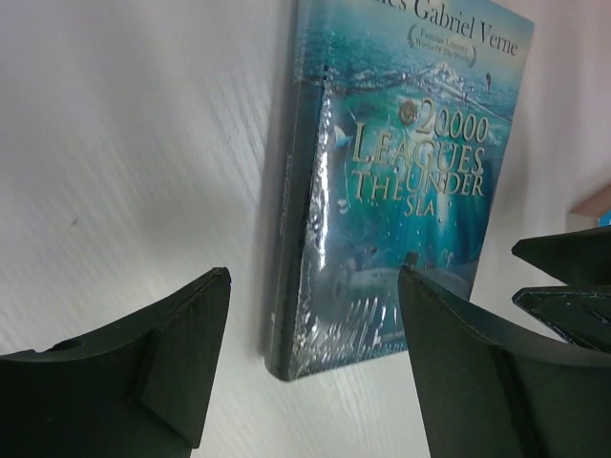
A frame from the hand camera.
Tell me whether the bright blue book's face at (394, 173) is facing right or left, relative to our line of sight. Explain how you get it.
Normal (right, down, forward): x=0.49, y=0.26, z=-0.83
Result: right
